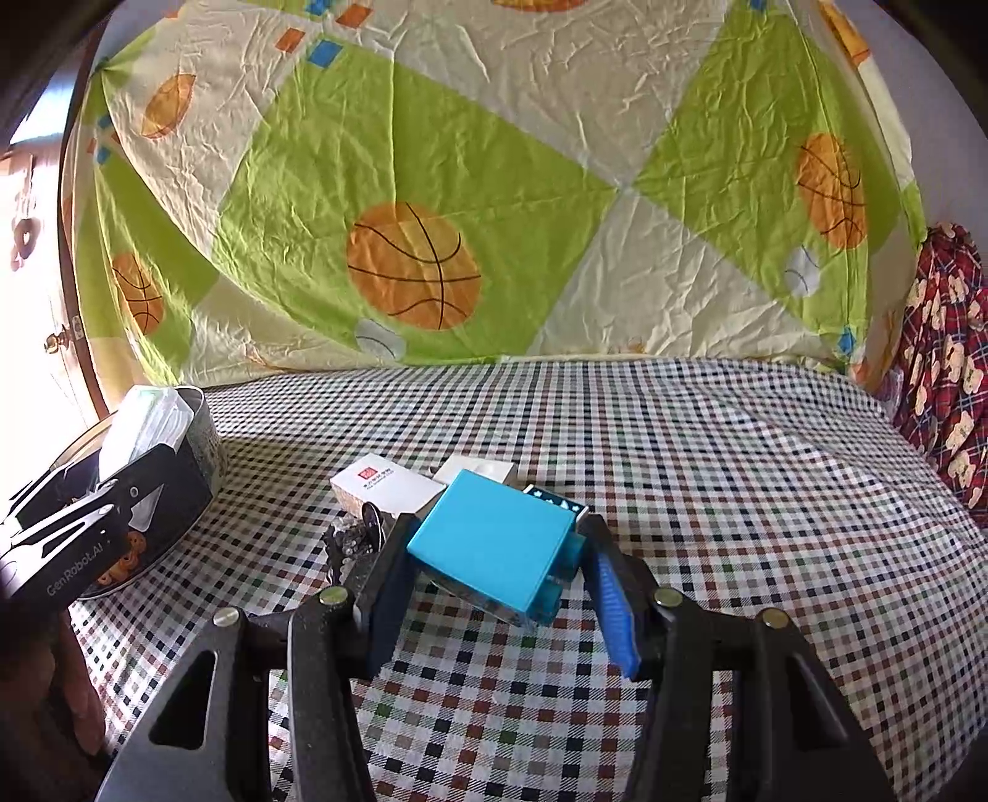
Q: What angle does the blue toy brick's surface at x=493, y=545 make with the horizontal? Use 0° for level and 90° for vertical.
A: 20°
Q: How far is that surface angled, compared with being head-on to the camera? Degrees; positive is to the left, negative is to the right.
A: 6
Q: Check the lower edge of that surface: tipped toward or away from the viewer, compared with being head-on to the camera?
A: toward
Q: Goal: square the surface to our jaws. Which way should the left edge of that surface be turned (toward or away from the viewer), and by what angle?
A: turn it toward the viewer by 5°
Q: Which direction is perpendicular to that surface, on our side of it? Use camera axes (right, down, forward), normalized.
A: (-0.09, -0.69, -0.71)
